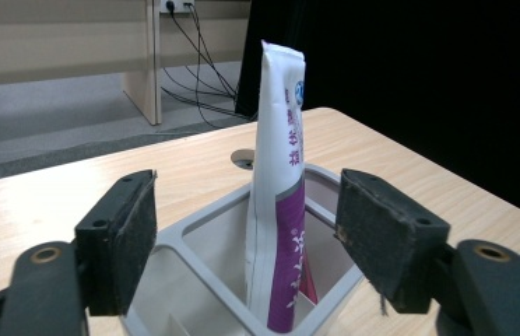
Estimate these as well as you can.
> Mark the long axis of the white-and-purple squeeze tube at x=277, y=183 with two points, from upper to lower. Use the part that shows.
x=284, y=42 and x=269, y=330
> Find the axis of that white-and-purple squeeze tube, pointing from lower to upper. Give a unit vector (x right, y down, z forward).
x=0.03, y=-0.96, z=-0.29
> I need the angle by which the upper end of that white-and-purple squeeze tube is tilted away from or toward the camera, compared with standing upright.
16 degrees away
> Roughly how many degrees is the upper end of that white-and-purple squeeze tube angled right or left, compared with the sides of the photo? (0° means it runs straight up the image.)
3 degrees right
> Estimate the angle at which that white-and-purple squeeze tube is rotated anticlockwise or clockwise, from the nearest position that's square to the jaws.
0 degrees
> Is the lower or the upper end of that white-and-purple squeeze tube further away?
lower
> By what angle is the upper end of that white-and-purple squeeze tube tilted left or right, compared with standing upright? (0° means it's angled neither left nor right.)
11 degrees left
